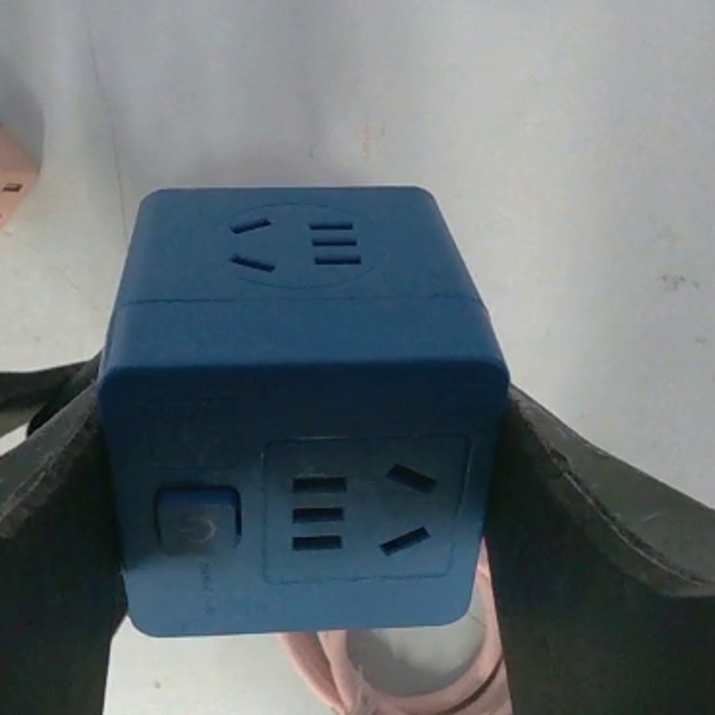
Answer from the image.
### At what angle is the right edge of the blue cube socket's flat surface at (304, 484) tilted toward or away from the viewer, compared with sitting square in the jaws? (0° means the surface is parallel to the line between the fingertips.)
4° away from the viewer

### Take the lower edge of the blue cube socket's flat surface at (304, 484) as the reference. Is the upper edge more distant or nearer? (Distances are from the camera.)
Nearer

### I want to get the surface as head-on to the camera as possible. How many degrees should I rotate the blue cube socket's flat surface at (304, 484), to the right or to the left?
Turn it 4° to the left

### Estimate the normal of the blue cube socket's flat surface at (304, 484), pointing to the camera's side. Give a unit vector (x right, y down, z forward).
(0.11, 0.55, -0.83)

